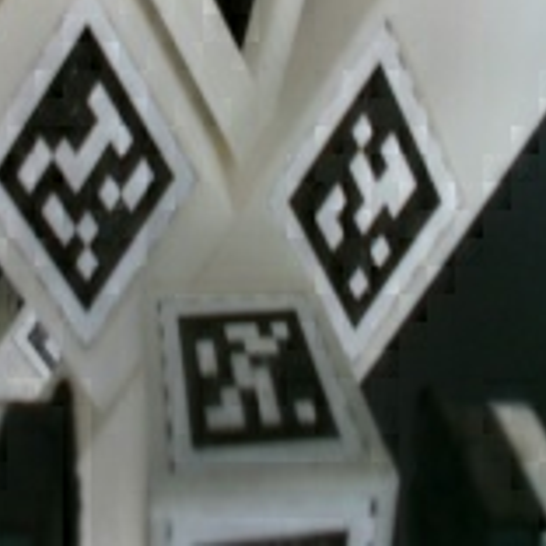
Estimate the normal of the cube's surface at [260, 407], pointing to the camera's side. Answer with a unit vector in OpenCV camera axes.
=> x=0.10, y=-0.89, z=-0.45
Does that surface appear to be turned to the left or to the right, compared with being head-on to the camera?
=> right
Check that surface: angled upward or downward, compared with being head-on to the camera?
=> up
